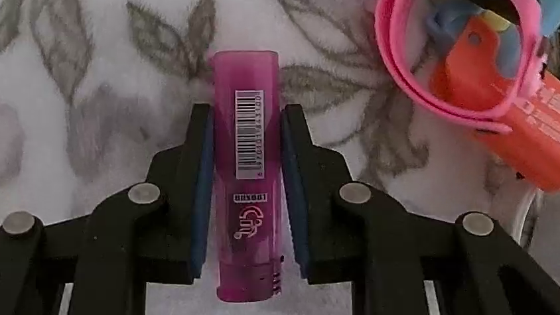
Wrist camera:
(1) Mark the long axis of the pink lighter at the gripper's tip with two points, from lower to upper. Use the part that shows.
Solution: (254, 301) and (244, 50)
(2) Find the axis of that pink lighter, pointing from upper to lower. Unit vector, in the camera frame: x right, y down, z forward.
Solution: [0.03, 0.97, 0.24]
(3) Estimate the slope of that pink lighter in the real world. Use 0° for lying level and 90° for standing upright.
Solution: 4°
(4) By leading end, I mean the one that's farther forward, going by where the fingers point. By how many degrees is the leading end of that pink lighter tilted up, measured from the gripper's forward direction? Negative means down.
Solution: 68
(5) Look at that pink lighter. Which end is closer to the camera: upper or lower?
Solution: Upper
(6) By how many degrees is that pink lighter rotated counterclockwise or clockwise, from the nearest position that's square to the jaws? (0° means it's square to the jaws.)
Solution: Counterclockwise by 3°
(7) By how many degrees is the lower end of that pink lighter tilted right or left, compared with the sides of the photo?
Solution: Right by 2°
